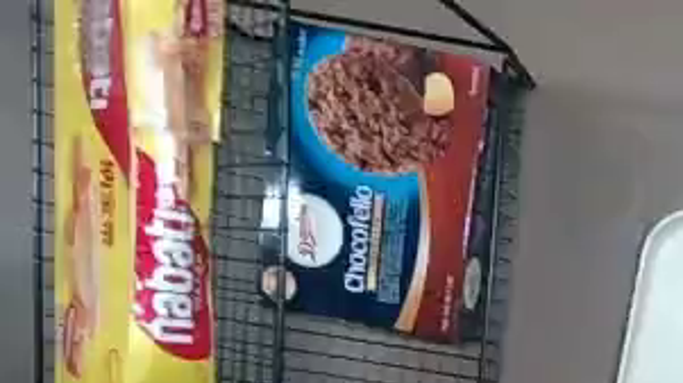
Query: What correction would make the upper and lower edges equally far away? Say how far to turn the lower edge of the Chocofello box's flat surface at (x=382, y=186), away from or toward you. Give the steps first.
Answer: Normal (right, down, forward): (-0.38, -0.14, -0.91)
Result: turn it away from me by 9°
